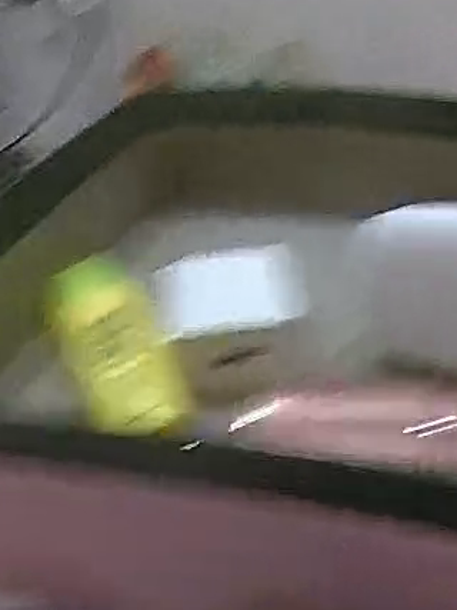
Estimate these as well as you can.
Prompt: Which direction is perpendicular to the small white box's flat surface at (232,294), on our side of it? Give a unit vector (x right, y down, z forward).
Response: [-0.13, -0.85, -0.52]

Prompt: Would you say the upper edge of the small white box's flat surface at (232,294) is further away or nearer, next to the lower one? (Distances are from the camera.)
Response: further away

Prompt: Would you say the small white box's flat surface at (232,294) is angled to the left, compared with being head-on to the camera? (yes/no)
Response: yes

